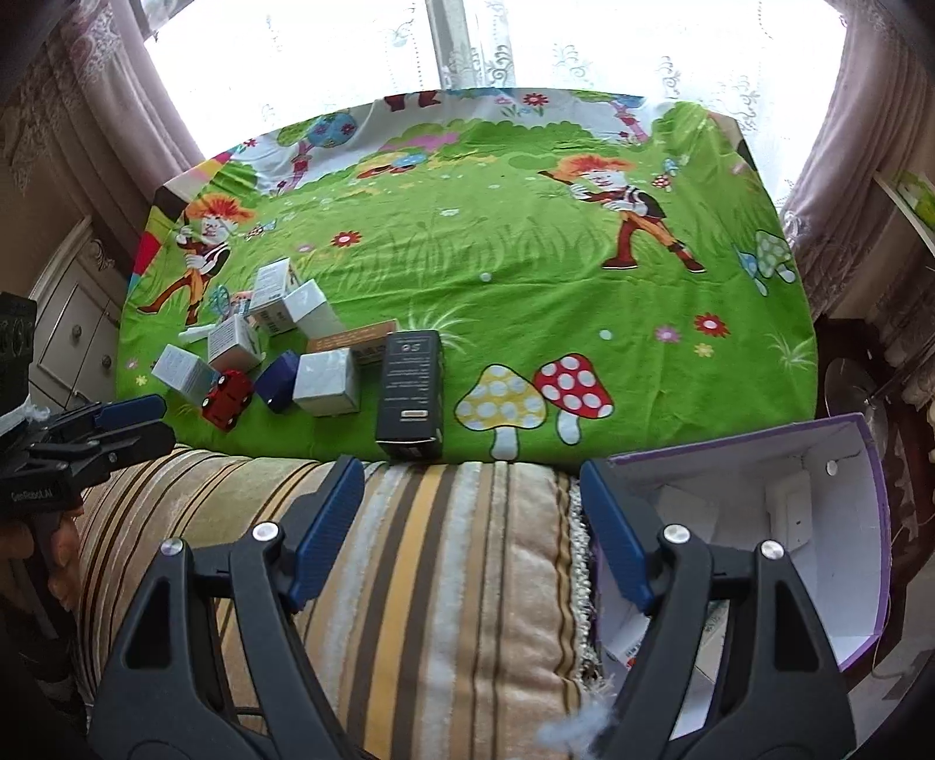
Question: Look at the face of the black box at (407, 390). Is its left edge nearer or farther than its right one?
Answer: Farther

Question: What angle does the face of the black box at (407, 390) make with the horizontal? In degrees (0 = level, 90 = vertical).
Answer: 3°

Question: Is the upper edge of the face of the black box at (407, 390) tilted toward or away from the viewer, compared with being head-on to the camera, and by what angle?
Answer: 27° away from the viewer

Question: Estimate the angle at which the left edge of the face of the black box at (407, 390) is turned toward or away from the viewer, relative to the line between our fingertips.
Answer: 4° away from the viewer

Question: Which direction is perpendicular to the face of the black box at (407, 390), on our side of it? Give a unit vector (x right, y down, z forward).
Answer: [-0.08, -0.47, -0.88]

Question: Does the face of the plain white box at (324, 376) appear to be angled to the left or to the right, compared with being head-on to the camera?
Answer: To the left

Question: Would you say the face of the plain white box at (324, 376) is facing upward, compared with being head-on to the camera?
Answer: Yes

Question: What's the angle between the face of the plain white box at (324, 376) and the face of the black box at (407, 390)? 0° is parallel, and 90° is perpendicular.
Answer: 0°

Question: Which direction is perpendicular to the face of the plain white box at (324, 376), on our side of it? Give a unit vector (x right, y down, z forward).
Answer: [-0.08, -0.47, -0.88]

